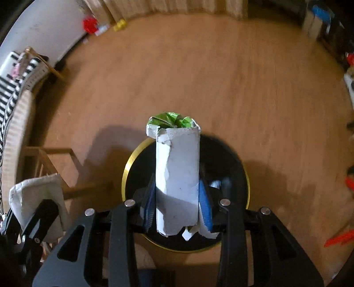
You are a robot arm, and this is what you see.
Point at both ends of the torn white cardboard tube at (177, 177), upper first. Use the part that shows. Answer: (178, 117) and (177, 237)
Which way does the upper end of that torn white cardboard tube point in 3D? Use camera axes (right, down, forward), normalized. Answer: x=0.01, y=-1.00, z=0.08
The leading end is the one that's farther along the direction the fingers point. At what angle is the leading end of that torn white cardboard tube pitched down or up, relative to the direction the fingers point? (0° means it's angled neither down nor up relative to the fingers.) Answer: up by 71°
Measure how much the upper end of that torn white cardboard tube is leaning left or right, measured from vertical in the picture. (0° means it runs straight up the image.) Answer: 0°
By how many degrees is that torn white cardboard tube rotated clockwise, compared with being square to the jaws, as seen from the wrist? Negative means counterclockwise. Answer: 0
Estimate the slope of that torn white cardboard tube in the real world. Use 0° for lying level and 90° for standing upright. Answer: 11°
